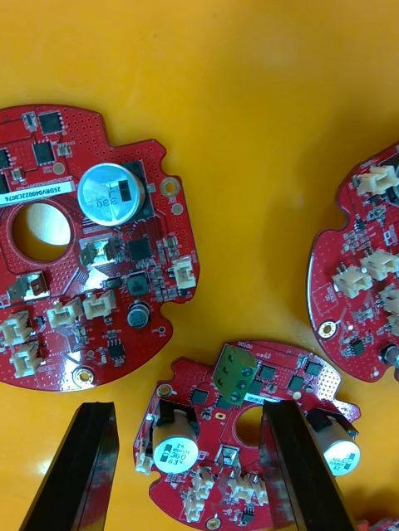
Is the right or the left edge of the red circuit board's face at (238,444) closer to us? Left
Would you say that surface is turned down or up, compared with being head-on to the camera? Down
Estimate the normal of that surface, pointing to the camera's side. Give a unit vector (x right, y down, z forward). x=0.15, y=0.21, z=-0.97
